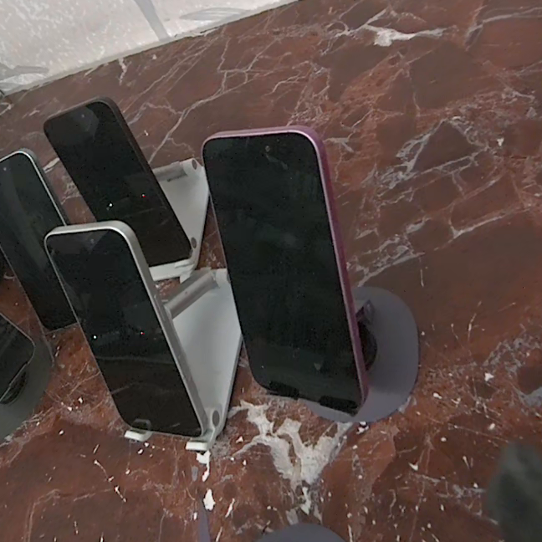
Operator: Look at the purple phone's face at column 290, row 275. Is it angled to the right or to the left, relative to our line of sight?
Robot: to the left
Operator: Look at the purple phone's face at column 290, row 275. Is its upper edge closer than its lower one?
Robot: yes
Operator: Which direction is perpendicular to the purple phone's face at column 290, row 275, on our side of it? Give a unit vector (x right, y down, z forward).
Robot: x=-0.50, y=0.46, z=-0.74
